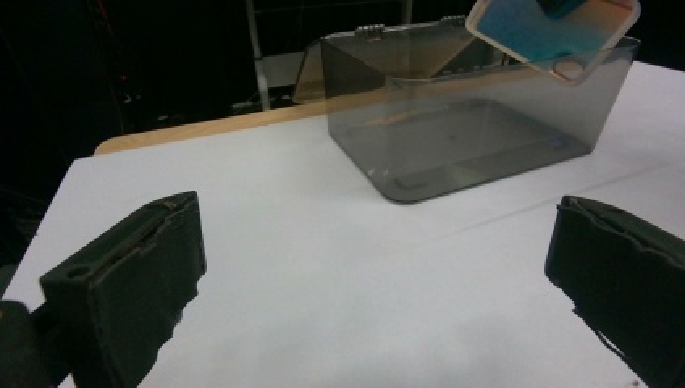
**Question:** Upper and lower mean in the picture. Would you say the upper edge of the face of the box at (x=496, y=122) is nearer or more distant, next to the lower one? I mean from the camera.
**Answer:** Nearer.

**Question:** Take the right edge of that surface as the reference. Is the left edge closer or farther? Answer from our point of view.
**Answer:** Closer.

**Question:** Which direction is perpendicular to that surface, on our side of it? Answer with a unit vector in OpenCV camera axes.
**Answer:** (0.36, 0.53, -0.77)

